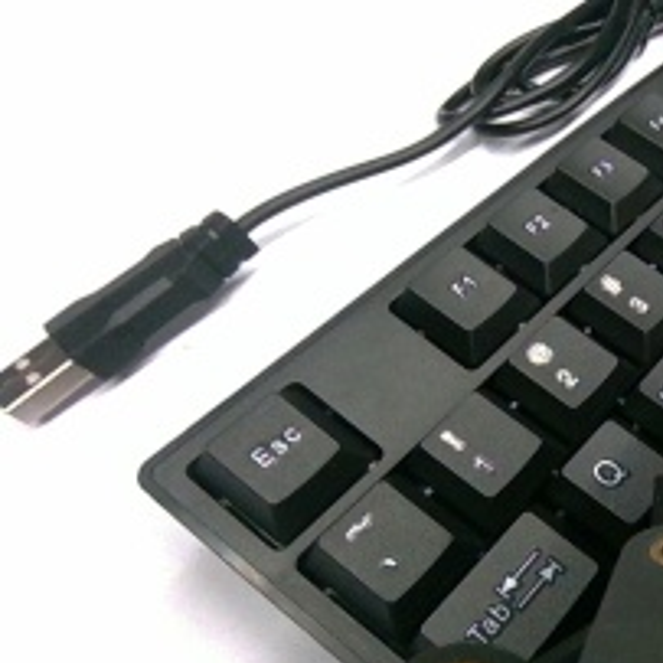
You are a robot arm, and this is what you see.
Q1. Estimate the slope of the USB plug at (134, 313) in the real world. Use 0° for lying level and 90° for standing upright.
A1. 5 degrees.

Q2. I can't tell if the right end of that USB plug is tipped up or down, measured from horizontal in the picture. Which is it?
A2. Up.

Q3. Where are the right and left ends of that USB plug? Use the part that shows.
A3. (244, 230) and (6, 409)

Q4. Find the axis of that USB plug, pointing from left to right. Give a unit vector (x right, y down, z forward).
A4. x=0.70, y=-0.69, z=0.17

